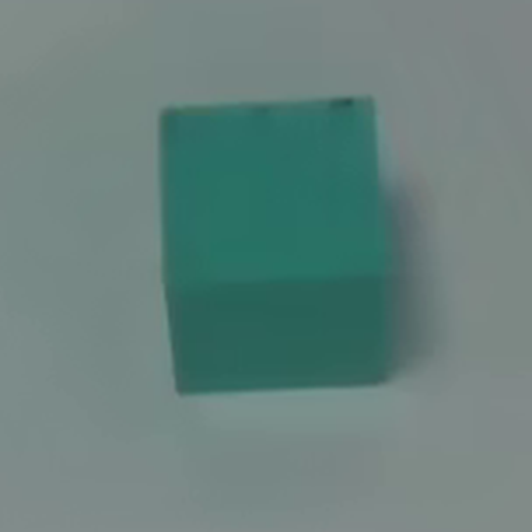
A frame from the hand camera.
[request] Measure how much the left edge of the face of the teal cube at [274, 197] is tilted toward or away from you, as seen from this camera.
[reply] away from me by 3 degrees
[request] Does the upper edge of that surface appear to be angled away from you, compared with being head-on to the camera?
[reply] yep
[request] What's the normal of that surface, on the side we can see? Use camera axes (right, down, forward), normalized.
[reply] x=-0.04, y=-0.52, z=-0.85
